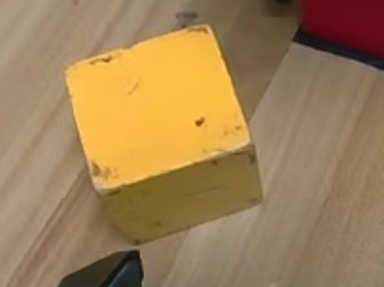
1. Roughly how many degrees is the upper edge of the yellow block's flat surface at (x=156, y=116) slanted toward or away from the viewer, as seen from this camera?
30 degrees away
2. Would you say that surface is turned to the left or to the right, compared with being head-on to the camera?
Left
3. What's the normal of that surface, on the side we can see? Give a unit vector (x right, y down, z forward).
[-0.15, -0.47, -0.87]
